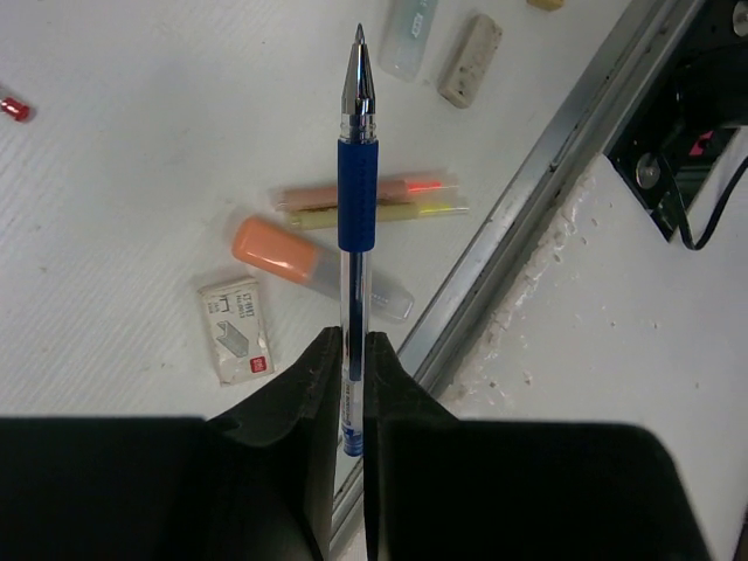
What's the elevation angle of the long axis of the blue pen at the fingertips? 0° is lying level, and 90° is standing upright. 17 degrees
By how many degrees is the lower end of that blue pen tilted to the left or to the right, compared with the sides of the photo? to the left by 1 degree
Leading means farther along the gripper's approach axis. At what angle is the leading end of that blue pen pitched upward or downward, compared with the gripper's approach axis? upward by 68 degrees
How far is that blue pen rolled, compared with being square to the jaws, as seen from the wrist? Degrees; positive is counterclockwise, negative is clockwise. -2
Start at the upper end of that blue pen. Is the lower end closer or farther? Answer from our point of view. farther
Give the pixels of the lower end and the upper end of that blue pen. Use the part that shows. (351, 456) and (361, 25)
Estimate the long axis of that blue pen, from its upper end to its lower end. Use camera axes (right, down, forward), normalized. (-0.04, 0.88, 0.47)
